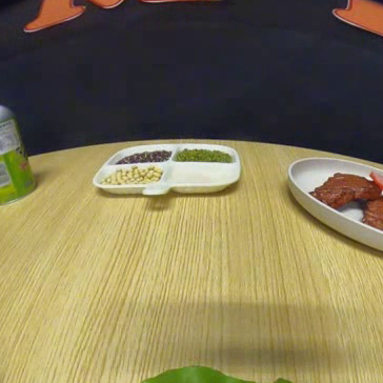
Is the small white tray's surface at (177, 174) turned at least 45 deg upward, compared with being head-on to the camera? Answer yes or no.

yes

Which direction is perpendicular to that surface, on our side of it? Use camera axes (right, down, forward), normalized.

x=-0.04, y=-0.89, z=-0.45

